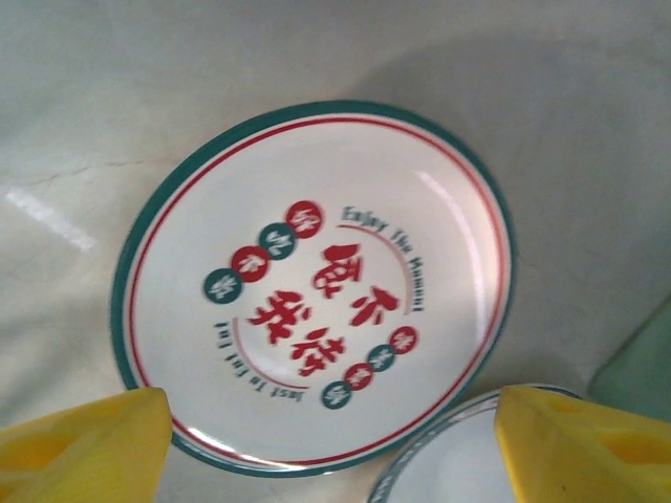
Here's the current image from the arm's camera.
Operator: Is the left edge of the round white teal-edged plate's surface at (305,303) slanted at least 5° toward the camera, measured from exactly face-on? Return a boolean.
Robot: true
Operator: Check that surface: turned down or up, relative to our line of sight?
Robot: down
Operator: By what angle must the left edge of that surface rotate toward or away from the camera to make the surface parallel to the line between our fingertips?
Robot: turn it away from the camera by 16°
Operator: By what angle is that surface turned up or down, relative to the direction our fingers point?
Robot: up by 5°
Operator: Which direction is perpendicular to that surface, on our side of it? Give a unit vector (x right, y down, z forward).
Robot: x=0.30, y=0.34, z=-0.89
